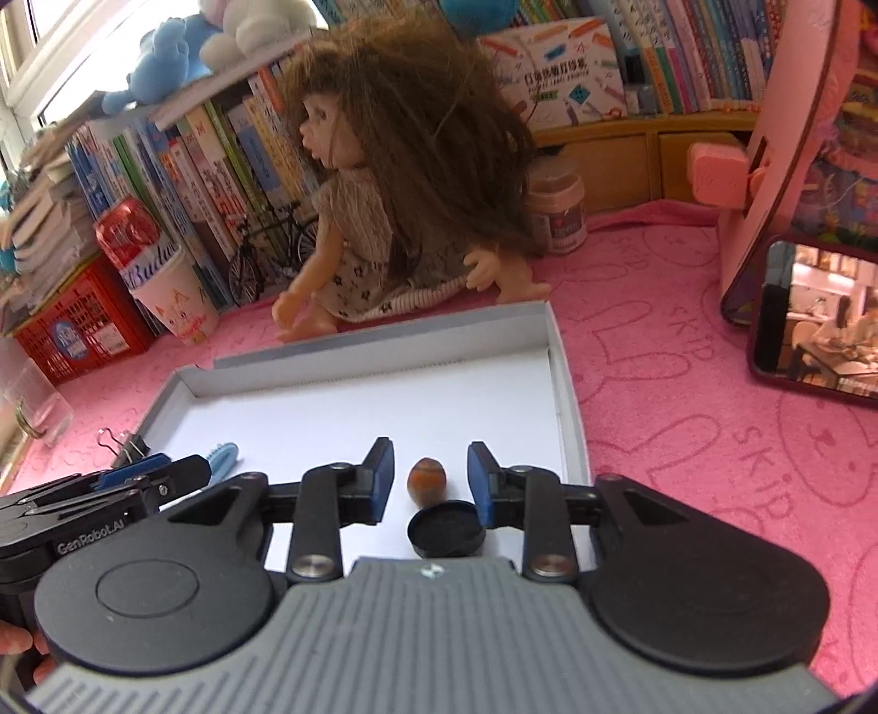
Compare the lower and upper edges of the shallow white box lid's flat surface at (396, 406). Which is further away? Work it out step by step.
Normal (right, down, forward): (-0.27, -0.71, -0.65)
Result: the upper edge
